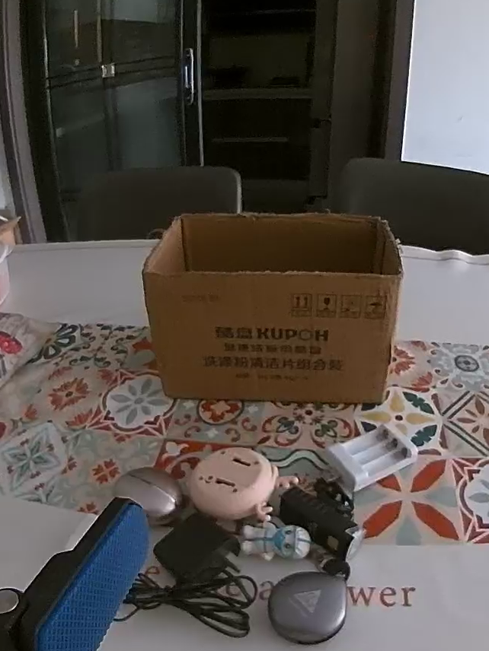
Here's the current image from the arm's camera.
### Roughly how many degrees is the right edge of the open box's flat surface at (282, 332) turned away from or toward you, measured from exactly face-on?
7 deg toward me.

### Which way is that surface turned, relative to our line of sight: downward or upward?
Downward.

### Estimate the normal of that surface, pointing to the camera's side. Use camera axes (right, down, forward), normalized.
(-0.16, 0.57, -0.80)

